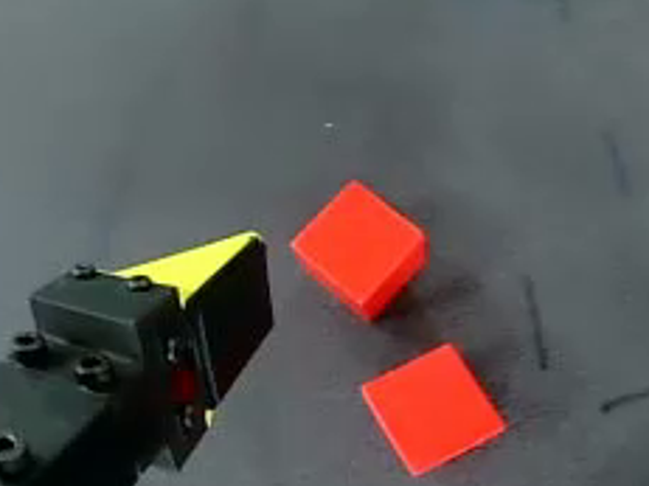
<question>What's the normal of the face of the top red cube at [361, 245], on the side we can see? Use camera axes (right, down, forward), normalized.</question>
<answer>(-0.16, -0.32, -0.94)</answer>
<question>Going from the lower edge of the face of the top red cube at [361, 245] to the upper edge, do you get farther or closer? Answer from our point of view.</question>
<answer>Farther</answer>
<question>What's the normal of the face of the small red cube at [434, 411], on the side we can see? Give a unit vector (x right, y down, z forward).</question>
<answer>(-0.15, -0.34, -0.93)</answer>
